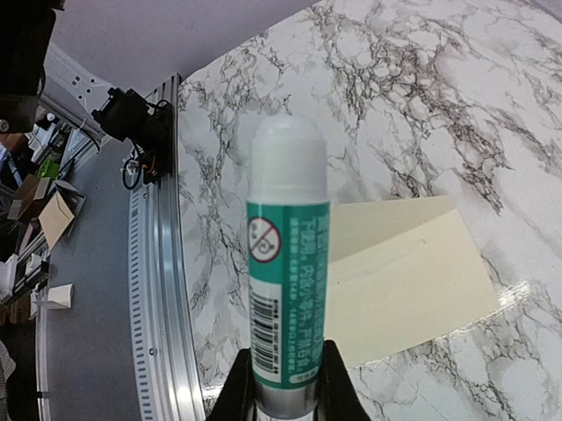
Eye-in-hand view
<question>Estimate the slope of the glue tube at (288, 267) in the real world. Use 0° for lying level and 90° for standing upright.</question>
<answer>30°.</answer>
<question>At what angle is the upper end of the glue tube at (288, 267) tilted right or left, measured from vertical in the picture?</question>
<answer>Right by 1°.</answer>
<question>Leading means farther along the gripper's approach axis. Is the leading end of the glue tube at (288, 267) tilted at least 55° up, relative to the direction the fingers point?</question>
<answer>Yes.</answer>
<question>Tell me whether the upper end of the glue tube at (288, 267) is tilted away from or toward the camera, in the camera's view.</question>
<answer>Toward.</answer>
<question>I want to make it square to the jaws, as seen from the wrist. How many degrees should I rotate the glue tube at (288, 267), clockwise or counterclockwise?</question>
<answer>Turn it counterclockwise by 1°.</answer>
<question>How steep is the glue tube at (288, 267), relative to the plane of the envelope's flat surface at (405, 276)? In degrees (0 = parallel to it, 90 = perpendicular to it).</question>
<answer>30°.</answer>
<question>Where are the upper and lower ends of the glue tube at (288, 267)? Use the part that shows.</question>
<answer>(289, 116) and (284, 418)</answer>
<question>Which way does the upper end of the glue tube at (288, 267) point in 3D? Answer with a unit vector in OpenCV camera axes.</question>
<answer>[0.01, -0.99, -0.15]</answer>
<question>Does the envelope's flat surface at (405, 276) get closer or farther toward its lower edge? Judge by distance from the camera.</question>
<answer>Closer.</answer>
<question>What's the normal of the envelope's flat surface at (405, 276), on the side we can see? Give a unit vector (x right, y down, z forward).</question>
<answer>[-0.43, -0.39, -0.82]</answer>
